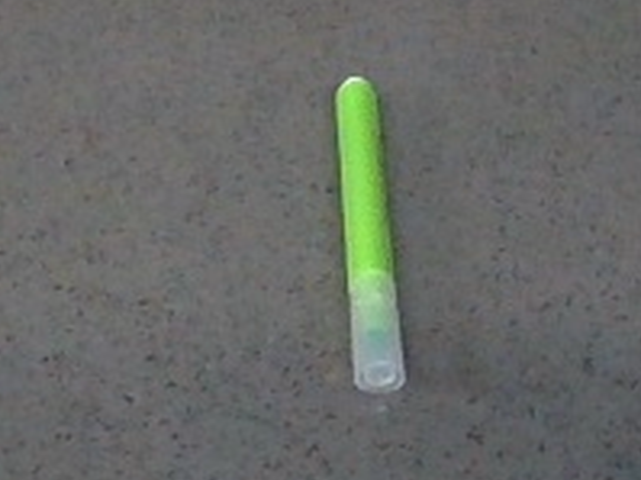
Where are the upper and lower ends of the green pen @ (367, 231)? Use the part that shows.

(355, 78) and (380, 392)

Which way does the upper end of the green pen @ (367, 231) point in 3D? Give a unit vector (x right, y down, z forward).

[-0.03, -0.74, 0.67]

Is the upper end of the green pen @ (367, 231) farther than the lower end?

Yep.

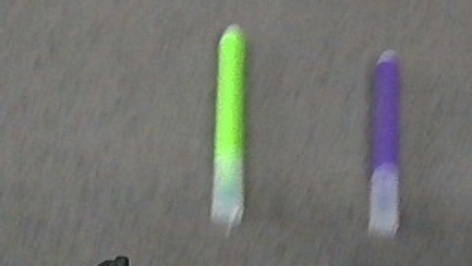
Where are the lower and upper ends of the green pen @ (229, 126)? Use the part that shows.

(226, 226) and (232, 26)

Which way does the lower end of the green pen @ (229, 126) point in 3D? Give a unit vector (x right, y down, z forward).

[-0.02, 0.76, -0.65]

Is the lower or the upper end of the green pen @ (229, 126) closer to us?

Lower.

